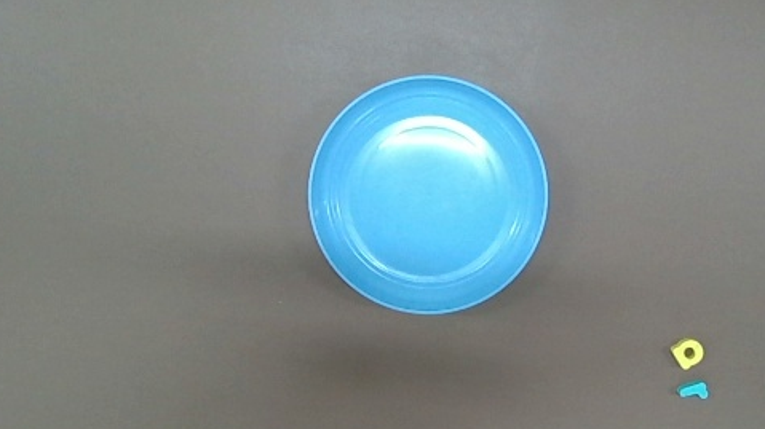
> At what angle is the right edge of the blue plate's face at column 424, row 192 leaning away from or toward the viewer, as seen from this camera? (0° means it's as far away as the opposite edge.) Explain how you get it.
Normal (right, down, forward): x=-0.07, y=0.10, z=-0.99
Result: 0 deg.
